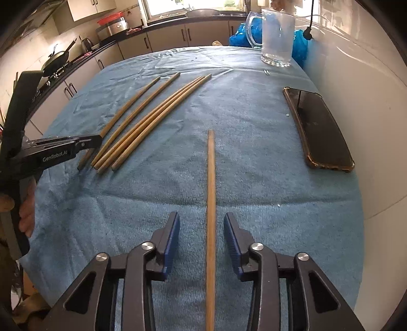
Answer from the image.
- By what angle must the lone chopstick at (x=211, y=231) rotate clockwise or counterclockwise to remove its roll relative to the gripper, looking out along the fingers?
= turn it counterclockwise by 1 degree
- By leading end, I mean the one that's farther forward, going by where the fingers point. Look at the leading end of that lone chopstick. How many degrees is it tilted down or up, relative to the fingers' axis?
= up by 46 degrees
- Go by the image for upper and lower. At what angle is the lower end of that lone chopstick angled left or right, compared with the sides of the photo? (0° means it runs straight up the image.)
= 0 degrees
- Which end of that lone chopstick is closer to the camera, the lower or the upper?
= the lower end
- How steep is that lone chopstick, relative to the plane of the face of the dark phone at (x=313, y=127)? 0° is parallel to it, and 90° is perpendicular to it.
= 1 degree
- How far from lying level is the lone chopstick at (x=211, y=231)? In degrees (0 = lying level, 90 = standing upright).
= 1 degree
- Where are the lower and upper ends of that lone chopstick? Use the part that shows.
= (x=209, y=330) and (x=210, y=129)
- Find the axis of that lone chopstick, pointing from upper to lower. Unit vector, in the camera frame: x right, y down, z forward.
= (-0.01, 0.84, -0.55)
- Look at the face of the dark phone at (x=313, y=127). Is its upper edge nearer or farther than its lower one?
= farther
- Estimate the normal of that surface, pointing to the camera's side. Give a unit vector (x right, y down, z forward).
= (-0.16, -0.52, -0.84)
